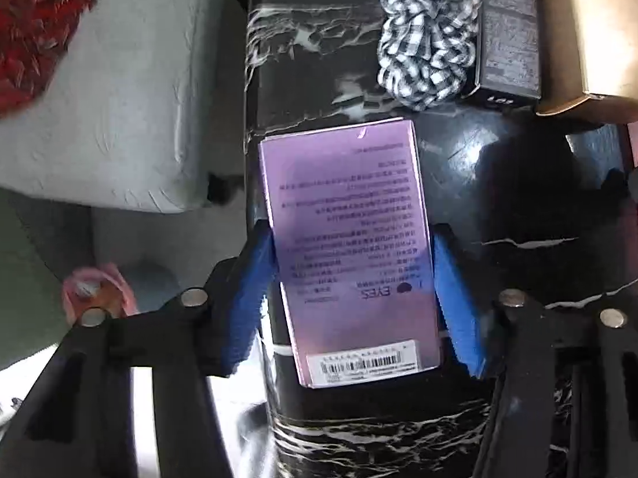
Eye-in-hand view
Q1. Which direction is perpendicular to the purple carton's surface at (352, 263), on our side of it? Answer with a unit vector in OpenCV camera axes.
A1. (-0.08, 0.18, -0.98)

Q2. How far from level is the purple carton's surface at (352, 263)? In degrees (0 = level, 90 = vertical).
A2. 1 deg

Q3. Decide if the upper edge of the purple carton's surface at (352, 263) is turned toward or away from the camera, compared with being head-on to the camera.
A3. Toward

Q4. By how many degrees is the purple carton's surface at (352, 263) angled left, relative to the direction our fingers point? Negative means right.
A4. 1

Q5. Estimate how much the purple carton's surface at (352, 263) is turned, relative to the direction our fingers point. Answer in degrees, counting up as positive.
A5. 21

